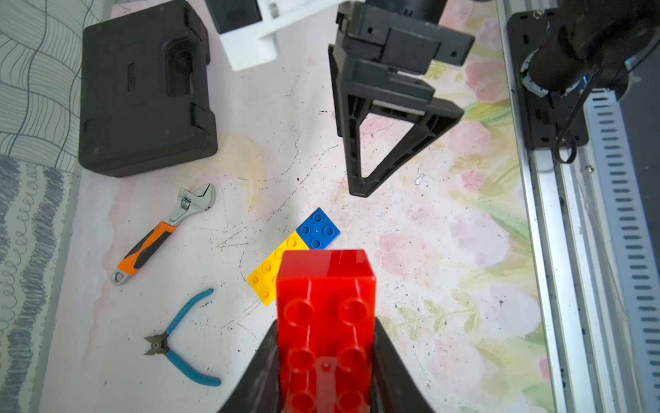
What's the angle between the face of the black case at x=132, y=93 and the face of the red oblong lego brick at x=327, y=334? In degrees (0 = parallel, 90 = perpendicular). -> 18°.
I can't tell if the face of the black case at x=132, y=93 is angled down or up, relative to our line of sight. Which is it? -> Up.
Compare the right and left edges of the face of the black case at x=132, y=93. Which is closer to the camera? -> Right.
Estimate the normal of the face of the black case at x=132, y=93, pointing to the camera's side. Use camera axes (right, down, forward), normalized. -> [-0.09, -0.15, -0.98]
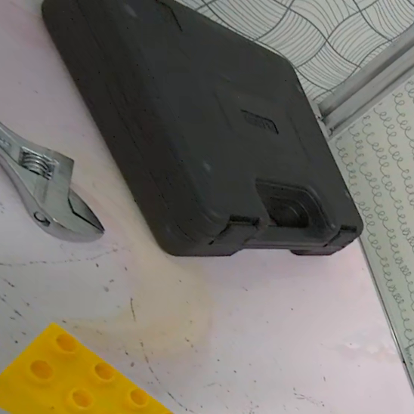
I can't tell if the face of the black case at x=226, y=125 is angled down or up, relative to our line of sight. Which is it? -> Up.
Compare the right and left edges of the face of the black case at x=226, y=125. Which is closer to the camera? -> Left.
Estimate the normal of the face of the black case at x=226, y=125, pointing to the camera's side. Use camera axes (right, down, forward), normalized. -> [0.62, -0.51, -0.60]
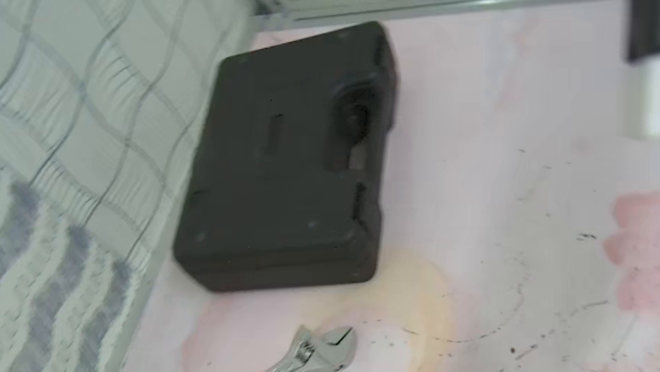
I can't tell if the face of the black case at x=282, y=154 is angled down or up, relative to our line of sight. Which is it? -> Up.
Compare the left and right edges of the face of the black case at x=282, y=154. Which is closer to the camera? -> Right.
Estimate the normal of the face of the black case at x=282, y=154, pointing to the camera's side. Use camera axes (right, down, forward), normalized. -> [-0.34, -0.65, -0.68]
